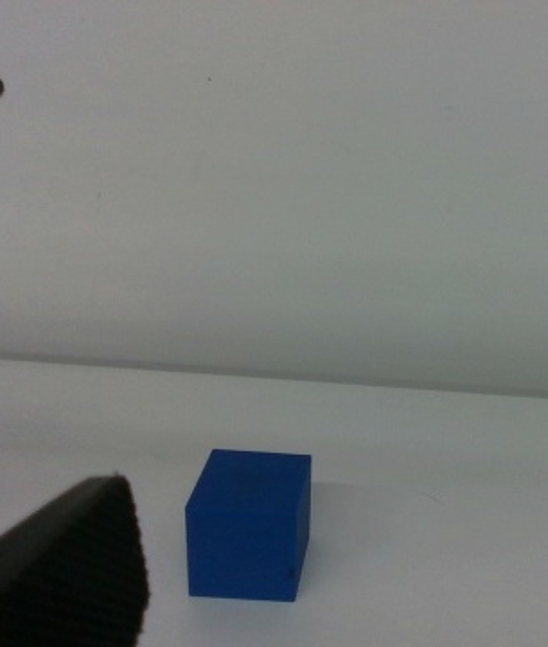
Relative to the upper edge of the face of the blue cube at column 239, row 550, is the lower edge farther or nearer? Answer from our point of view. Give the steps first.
Normal (right, down, forward): [-0.14, 0.39, -0.91]
Result: Farther
